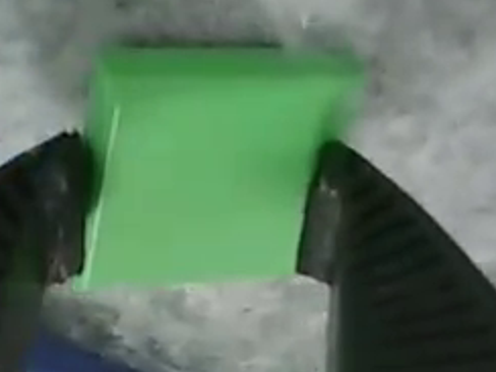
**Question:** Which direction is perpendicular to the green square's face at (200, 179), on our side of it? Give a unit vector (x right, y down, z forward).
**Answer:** x=0.25, y=0.65, z=-0.72

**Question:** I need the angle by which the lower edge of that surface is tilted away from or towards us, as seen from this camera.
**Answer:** away by 42°

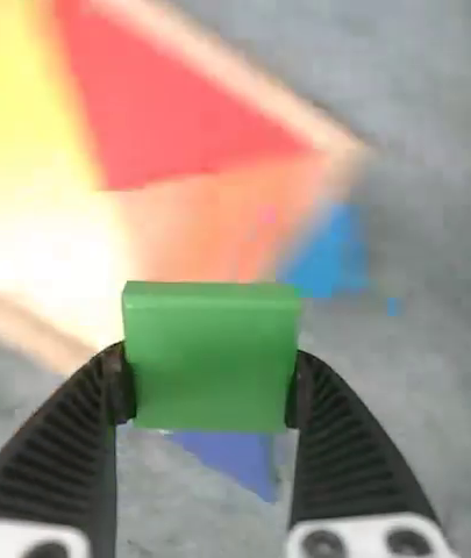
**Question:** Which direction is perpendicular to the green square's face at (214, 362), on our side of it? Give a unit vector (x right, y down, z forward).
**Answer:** x=-0.02, y=0.44, z=-0.90

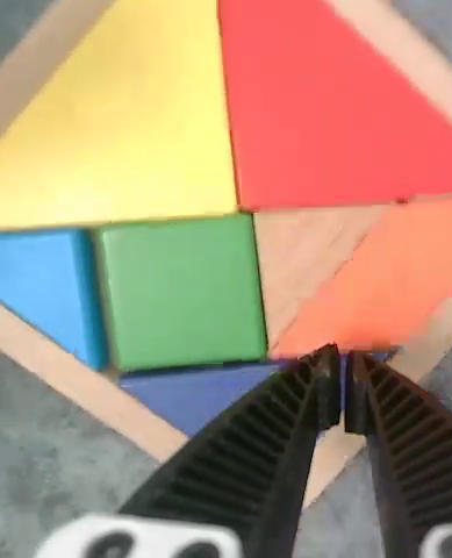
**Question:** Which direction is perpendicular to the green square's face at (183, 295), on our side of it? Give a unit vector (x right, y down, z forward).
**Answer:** x=-0.17, y=0.15, z=-0.97

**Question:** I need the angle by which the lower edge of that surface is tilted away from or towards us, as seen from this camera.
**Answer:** away by 11°

